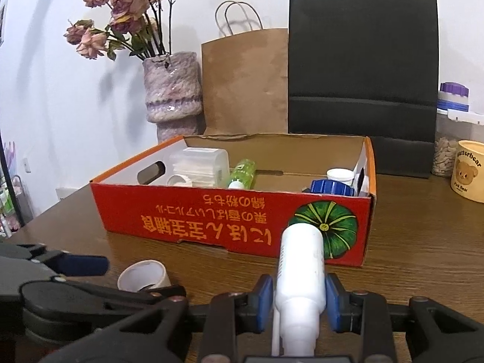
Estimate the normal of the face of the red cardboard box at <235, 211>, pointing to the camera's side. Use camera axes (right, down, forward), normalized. (-0.37, 0.42, -0.83)
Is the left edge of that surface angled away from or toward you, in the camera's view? away
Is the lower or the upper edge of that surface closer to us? upper
